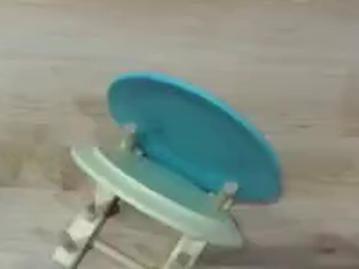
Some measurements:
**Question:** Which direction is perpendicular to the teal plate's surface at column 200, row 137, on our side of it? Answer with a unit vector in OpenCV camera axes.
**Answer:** (-0.49, 0.74, -0.45)

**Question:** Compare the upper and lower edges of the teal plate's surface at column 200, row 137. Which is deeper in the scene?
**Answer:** the lower edge

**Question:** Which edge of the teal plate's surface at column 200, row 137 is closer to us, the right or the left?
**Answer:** the right edge

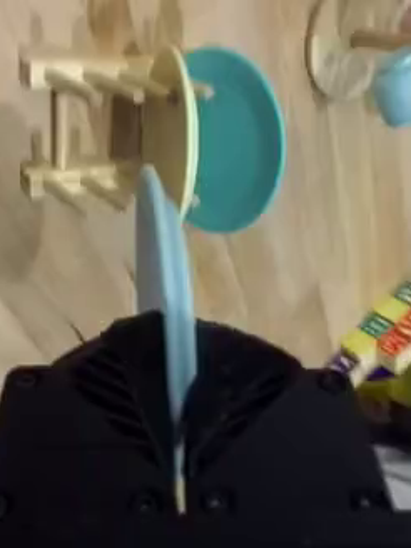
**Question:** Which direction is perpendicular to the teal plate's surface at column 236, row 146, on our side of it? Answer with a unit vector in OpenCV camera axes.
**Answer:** (-0.65, 0.26, -0.72)

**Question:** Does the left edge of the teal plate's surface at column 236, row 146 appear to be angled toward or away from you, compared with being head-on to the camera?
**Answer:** away from me

